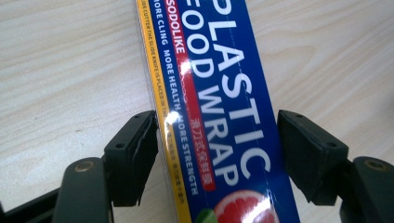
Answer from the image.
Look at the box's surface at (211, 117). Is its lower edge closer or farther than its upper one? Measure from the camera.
Closer
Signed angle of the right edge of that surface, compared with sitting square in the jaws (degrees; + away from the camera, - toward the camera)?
7
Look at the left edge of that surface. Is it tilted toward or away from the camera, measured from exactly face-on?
Toward the camera
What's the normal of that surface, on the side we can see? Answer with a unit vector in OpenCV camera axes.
[0.12, -0.18, -0.98]
